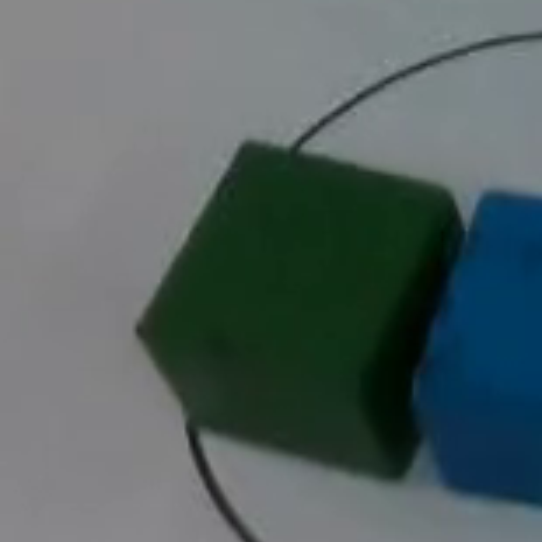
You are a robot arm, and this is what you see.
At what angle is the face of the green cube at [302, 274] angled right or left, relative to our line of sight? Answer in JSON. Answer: {"direction": "left", "degrees": 15}
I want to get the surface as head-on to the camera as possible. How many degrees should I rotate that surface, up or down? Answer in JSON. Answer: {"turn": "down", "degrees": 30}
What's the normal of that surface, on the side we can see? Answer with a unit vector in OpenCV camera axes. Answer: (-0.23, -0.49, -0.84)
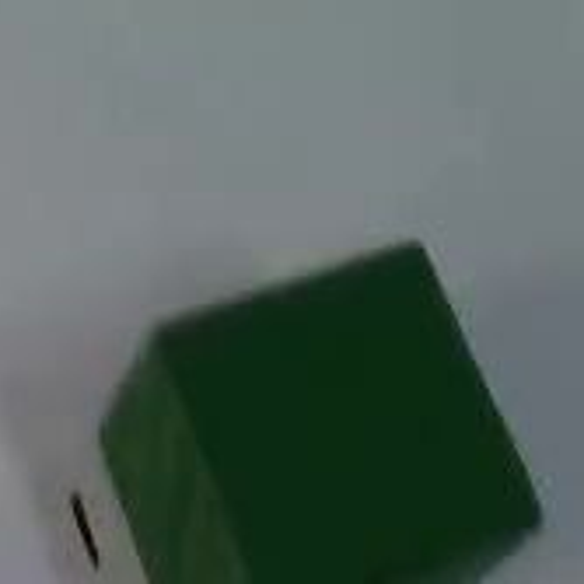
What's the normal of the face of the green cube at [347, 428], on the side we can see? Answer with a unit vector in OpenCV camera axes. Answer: (0.21, -0.37, -0.91)
